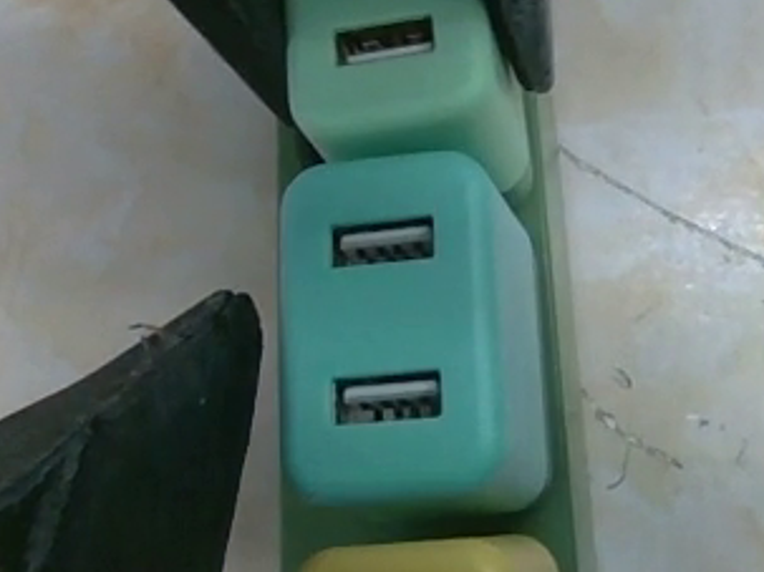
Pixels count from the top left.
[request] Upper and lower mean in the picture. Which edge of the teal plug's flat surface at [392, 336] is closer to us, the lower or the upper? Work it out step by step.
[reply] Normal (right, down, forward): (-0.22, -0.22, -0.95)
Result: lower
